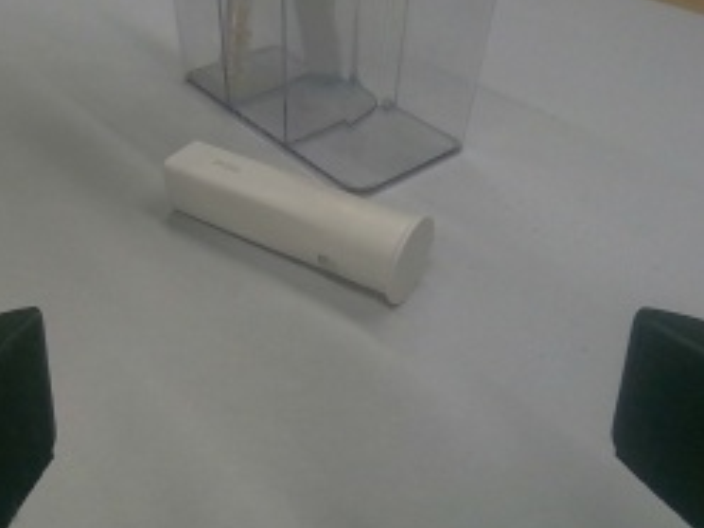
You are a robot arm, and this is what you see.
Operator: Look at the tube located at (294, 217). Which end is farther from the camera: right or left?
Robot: Left.
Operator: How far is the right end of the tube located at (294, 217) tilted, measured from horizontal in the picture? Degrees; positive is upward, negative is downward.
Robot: -21
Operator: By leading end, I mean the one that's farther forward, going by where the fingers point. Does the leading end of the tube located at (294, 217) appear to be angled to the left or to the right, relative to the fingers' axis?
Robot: Left.
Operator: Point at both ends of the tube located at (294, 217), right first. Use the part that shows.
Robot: (425, 268) and (163, 166)
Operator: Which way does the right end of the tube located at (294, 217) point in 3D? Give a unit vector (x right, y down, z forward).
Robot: x=0.85, y=0.36, z=-0.39
